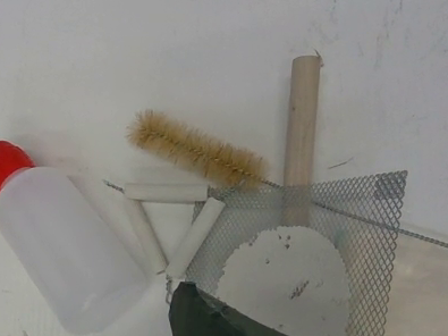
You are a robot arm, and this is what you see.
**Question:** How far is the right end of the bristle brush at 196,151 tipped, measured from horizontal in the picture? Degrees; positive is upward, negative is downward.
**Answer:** -23

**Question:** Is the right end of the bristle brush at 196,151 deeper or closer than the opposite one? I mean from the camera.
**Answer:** Closer.

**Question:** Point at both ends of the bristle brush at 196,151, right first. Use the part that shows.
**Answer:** 264,180 and 131,123

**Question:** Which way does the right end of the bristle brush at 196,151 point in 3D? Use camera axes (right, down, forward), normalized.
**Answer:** (0.87, 0.41, -0.27)

